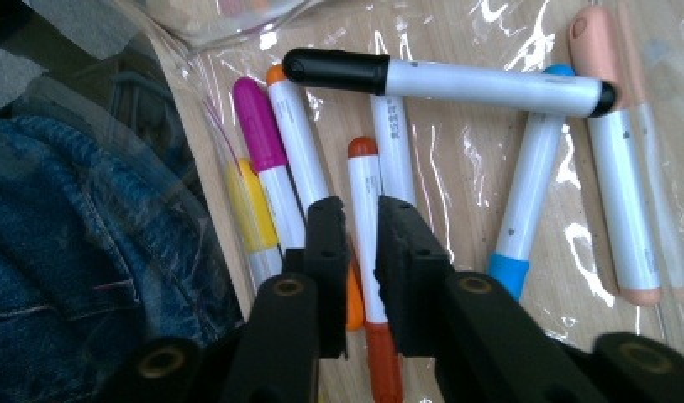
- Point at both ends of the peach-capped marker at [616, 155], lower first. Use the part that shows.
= [641, 304] and [591, 5]
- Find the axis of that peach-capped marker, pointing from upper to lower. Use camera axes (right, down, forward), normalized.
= x=0.21, y=0.97, z=0.07
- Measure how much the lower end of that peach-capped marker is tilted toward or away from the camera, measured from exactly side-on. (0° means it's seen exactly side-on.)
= away by 5 deg
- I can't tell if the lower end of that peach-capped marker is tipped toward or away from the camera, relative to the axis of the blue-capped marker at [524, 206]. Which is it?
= away
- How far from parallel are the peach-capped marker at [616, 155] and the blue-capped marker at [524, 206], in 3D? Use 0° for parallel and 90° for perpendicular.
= 26 deg
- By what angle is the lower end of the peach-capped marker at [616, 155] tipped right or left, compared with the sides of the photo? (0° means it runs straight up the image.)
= right by 10 deg
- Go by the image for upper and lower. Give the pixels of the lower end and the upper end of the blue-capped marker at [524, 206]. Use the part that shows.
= [500, 294] and [549, 114]
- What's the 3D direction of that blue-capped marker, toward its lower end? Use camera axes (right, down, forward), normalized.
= x=-0.24, y=0.97, z=0.04
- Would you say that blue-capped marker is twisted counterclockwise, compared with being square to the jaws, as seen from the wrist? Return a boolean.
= false
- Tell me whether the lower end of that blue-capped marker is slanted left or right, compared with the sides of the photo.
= left
